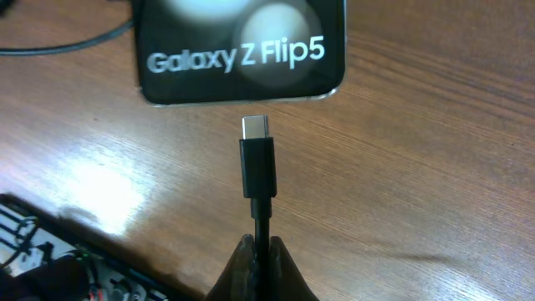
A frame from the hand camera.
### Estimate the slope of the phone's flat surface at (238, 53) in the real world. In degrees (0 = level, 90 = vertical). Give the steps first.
Normal (right, down, forward): (-0.16, 0.17, -0.97)
Up: (-0.23, 0.02, -0.97)
Result: 10 deg

